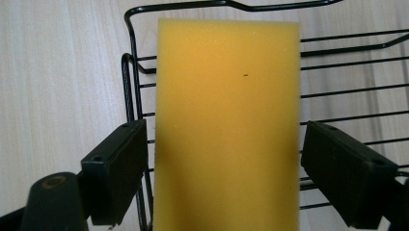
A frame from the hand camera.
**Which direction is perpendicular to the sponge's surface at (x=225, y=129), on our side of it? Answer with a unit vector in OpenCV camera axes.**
[0.02, -0.03, -1.00]

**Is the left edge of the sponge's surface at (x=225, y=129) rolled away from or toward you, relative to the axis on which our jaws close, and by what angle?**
Toward me by 1 degree

